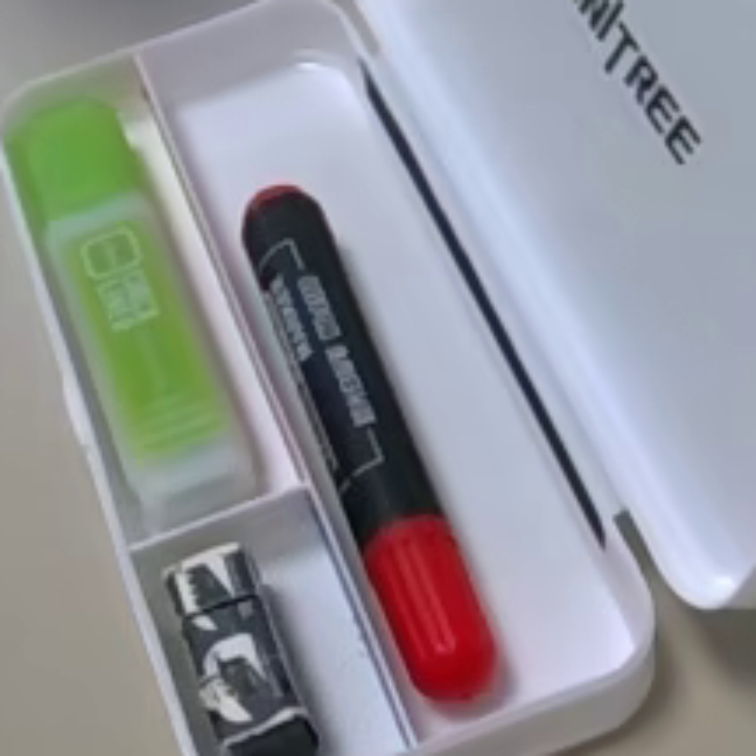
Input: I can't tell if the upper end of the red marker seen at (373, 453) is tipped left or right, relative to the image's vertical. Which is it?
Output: Left
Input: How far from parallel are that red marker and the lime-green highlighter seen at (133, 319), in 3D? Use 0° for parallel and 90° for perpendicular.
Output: 3 degrees
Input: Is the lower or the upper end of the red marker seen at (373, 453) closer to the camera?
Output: Lower
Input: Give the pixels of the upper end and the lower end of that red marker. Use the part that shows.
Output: (274, 187) and (464, 700)
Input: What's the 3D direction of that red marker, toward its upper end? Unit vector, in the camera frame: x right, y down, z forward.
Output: [-0.29, -0.73, 0.61]
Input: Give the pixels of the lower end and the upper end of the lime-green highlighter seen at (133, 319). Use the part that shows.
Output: (202, 514) and (58, 104)
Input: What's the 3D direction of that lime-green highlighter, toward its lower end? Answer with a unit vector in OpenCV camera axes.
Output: [0.32, 0.70, -0.63]
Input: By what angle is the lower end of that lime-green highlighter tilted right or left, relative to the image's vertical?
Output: Right by 19 degrees
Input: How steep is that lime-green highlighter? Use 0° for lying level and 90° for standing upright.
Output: 1 degree
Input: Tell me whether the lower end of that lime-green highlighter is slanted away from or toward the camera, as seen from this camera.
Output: Toward
